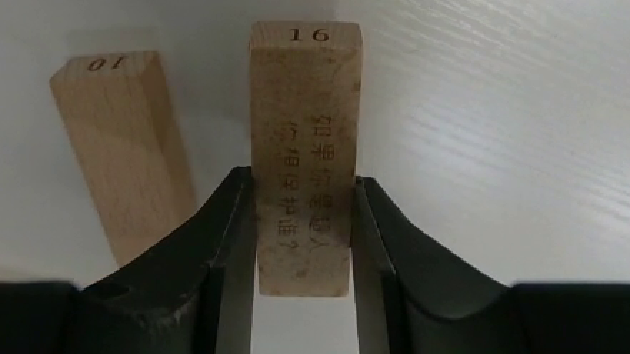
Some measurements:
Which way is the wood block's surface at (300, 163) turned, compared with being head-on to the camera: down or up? down
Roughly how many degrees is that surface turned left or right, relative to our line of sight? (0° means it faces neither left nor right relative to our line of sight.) 2 degrees left
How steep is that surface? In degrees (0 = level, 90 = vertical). 1 degree
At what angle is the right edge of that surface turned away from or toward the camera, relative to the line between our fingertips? 1 degree toward
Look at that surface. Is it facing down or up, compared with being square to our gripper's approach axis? up
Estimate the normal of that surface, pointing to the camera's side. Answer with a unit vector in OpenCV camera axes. x=-0.01, y=0.59, z=-0.81
